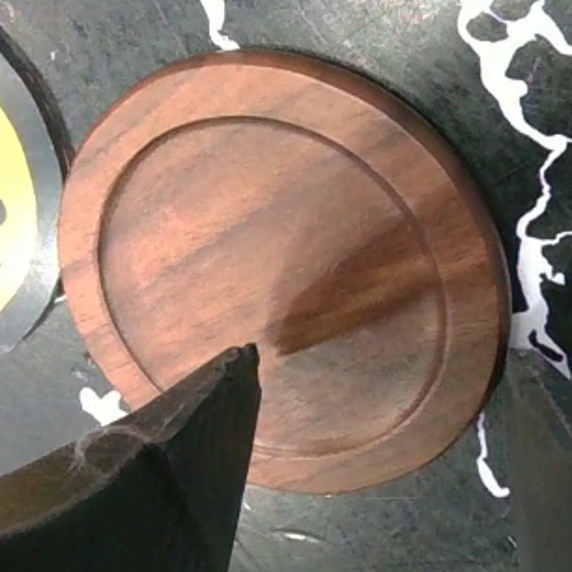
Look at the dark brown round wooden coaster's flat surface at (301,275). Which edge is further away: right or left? The left edge
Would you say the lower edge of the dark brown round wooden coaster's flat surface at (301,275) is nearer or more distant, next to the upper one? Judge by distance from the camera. More distant
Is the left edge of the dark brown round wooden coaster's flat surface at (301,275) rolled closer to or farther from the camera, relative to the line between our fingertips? Farther from the camera
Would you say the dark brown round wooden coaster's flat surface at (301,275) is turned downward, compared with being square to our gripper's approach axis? No
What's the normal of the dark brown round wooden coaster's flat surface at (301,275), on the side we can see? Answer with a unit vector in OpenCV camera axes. [-0.38, 0.41, -0.83]
